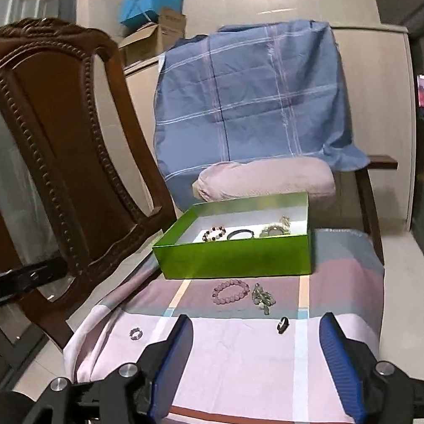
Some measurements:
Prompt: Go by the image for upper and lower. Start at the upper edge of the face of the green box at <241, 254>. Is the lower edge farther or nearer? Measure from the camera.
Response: Farther

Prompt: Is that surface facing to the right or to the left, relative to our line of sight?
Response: To the left

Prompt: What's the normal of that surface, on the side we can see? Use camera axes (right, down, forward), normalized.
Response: [-0.32, 0.39, -0.86]

